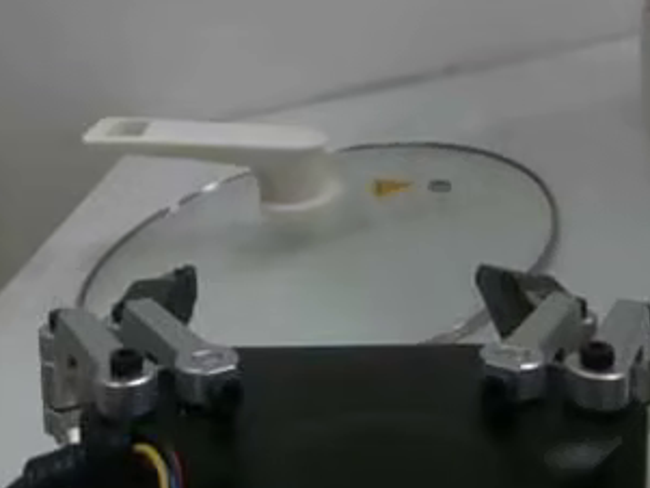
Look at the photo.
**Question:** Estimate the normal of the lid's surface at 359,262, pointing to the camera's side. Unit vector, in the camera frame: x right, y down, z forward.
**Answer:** x=-0.22, y=-0.87, z=-0.44

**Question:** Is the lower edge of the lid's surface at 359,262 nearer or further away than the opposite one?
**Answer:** Nearer.

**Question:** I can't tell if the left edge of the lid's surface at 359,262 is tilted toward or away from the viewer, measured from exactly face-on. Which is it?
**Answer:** Away from the viewer.

